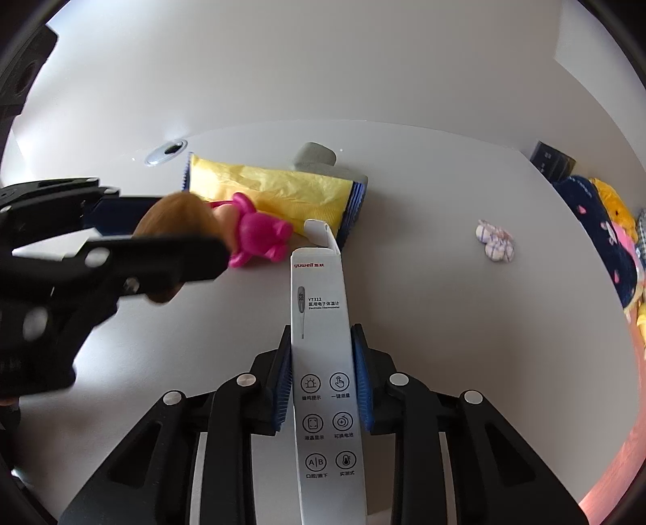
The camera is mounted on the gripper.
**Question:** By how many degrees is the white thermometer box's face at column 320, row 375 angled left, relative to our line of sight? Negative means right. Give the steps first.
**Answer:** Normal (right, down, forward): [0.01, -0.54, -0.84]
Result: 0

